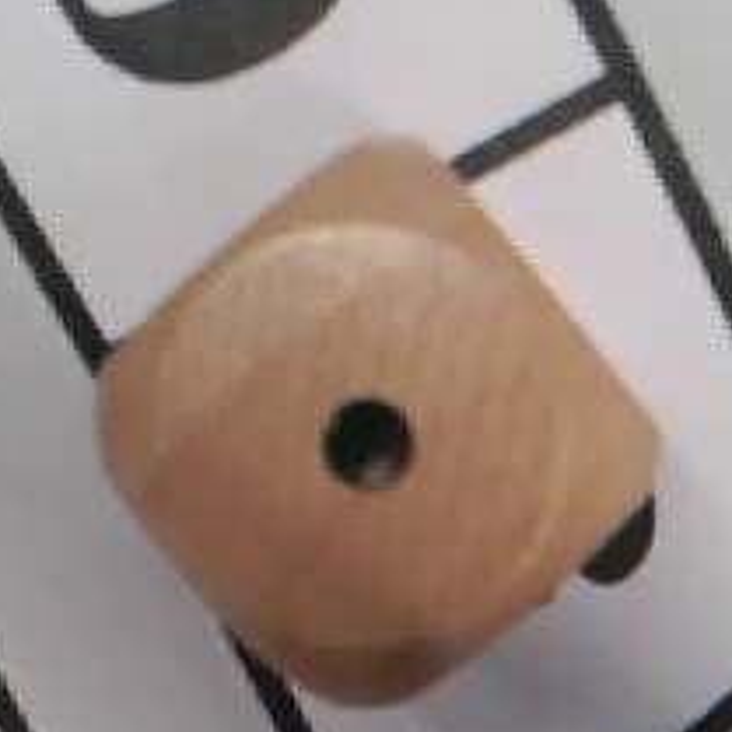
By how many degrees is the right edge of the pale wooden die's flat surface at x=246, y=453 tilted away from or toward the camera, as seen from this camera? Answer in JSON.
{"direction": "toward", "degrees": 9}
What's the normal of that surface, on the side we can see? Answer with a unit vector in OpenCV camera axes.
(-0.08, 0.01, -1.00)
